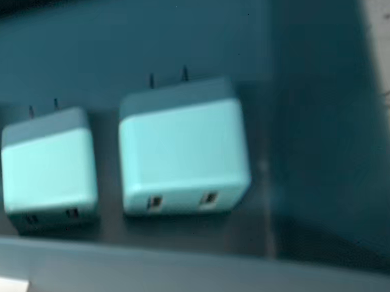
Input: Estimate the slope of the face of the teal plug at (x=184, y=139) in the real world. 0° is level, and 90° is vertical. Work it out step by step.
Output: Normal (right, down, forward): x=0.15, y=-0.52, z=-0.84
Up: x=0.10, y=-0.62, z=-0.78
Result: 8 degrees
